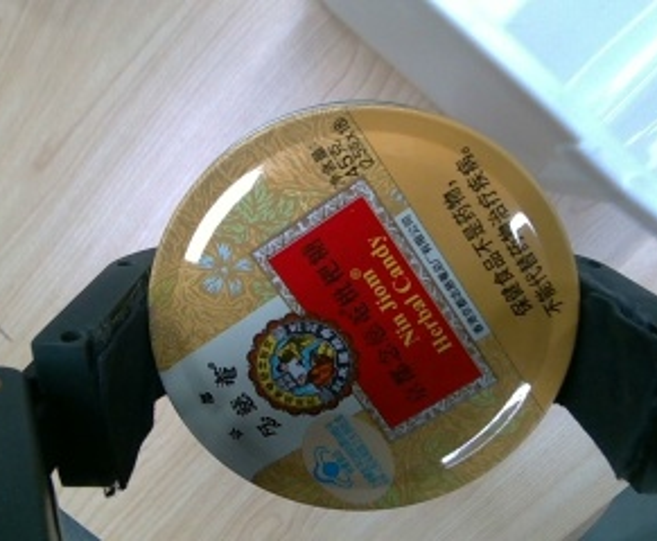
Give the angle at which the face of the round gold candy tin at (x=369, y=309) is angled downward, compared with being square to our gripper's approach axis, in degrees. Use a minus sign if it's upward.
-5
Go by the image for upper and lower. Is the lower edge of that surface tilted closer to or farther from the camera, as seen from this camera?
farther
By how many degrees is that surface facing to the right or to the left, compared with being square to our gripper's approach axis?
1° left
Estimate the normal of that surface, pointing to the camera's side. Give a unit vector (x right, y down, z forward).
[0.04, 0.22, -0.98]
